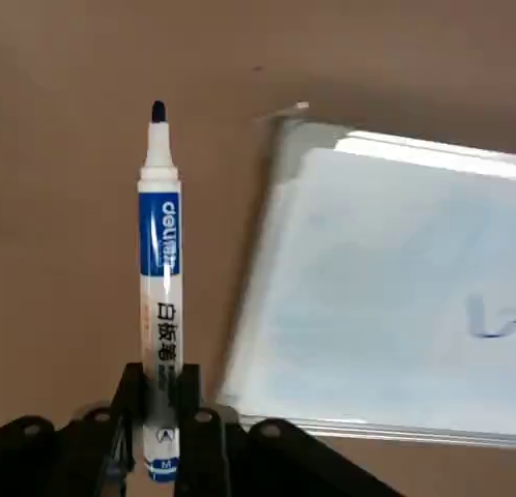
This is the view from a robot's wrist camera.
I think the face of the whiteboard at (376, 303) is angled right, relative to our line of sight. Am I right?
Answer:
yes
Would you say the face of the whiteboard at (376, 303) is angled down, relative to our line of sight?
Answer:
yes
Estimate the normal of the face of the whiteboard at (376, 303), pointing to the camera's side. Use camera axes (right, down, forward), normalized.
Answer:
x=0.22, y=0.41, z=-0.89
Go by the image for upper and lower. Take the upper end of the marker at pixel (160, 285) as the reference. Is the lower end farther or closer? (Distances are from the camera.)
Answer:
farther
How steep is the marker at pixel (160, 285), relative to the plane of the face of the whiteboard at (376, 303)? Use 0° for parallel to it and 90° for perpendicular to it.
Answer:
18°
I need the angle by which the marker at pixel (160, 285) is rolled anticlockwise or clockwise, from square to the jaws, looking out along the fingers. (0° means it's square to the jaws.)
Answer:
0°
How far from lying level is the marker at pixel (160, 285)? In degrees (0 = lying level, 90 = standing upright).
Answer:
17°
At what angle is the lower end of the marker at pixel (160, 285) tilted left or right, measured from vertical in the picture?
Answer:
0°
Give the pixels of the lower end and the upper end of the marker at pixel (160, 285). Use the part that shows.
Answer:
(162, 482) and (159, 100)
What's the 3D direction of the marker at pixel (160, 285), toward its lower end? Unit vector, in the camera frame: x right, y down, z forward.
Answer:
x=-0.02, y=0.99, z=0.10
